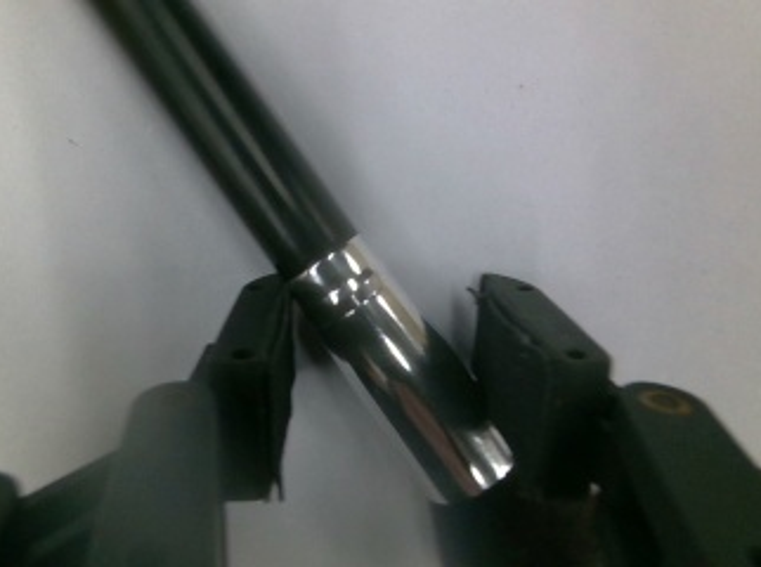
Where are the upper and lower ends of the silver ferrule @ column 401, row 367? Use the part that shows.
column 321, row 260 and column 489, row 486
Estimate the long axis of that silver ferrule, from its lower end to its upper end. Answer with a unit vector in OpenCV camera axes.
[-0.59, -0.80, -0.07]
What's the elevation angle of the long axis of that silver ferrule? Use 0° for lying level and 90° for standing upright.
5°
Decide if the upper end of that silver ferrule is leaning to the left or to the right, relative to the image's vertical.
left
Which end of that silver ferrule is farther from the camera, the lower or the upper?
lower
